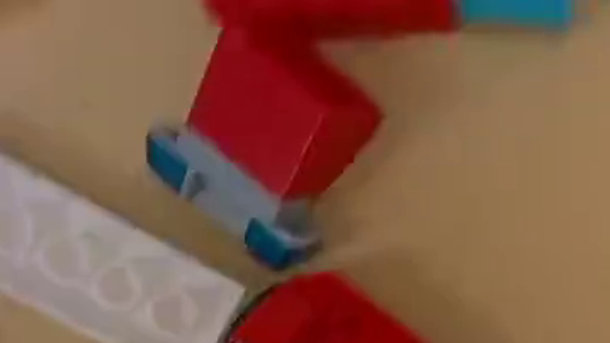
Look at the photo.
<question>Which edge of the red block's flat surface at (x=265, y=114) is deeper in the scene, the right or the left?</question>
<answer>the left edge</answer>
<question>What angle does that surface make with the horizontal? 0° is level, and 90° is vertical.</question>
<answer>16°</answer>
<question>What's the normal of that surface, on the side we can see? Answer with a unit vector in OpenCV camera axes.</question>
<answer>[-0.46, -0.01, -0.89]</answer>
